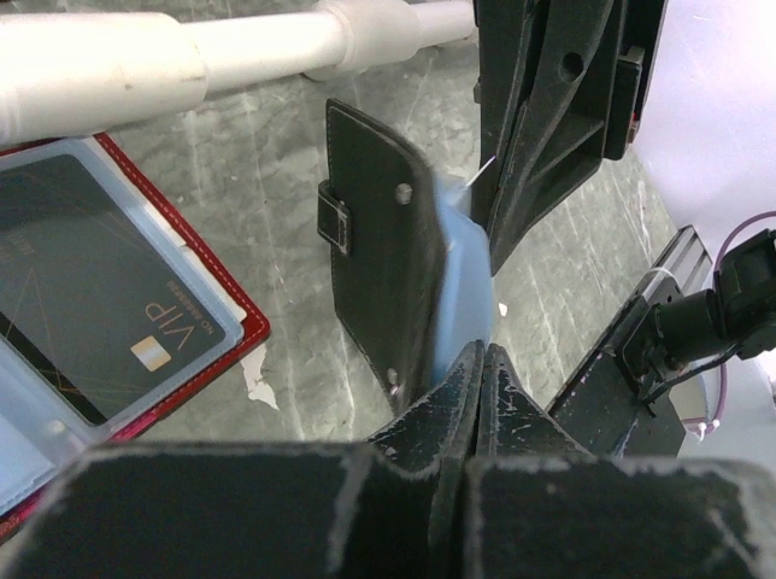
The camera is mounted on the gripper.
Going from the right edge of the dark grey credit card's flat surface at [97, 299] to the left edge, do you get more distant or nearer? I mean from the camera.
Nearer
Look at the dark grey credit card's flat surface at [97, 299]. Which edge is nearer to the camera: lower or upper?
Lower
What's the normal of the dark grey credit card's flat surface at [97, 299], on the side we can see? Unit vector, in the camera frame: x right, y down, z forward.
x=0.58, y=-0.33, z=-0.74
